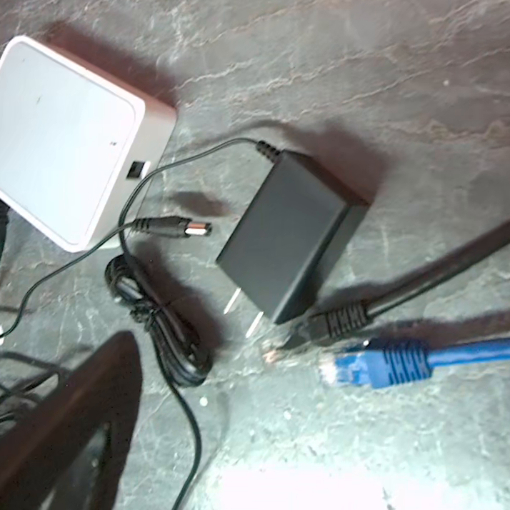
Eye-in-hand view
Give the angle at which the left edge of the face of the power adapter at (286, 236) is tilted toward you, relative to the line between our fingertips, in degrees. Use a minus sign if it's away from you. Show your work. Normal (right, down, forward): [-0.50, 0.07, -0.86]
Line between the fingertips: [0.98, 0.02, -0.18]
Result: -20
